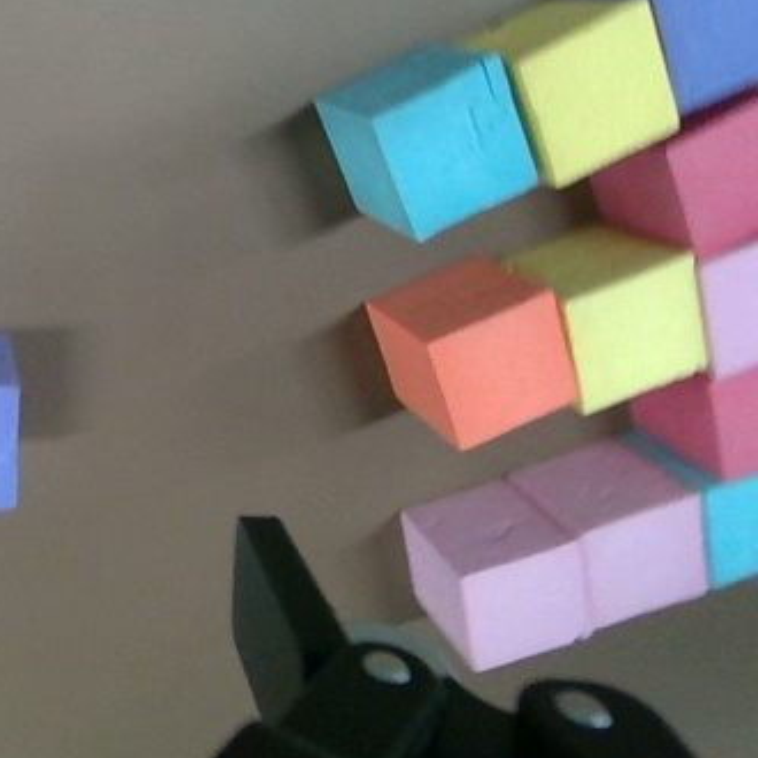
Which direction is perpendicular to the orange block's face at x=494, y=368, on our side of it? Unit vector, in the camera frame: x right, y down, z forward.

(0.46, 0.37, -0.81)

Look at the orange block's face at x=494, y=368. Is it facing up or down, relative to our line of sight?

Down

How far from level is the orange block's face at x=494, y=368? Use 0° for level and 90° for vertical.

2 deg

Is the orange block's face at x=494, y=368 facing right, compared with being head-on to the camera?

Yep

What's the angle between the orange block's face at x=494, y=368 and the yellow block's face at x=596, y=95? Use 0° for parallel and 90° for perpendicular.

3 deg

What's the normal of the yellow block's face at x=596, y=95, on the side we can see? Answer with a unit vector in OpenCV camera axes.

(0.44, 0.41, -0.80)

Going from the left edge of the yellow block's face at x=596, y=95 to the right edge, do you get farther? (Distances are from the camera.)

Yep

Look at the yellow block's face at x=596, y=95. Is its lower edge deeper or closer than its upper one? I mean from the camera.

Deeper

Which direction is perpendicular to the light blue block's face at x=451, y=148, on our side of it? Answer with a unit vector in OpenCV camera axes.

(0.44, 0.40, -0.80)

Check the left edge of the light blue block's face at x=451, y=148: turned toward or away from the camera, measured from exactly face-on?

Toward the camera

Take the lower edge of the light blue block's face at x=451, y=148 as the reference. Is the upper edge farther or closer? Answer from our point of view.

Closer

